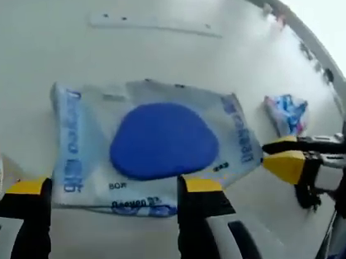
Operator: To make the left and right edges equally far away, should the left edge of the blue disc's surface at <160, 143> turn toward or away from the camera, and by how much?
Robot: Turn it away from the camera by 21°.
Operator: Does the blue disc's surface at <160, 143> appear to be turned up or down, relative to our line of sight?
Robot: Up.
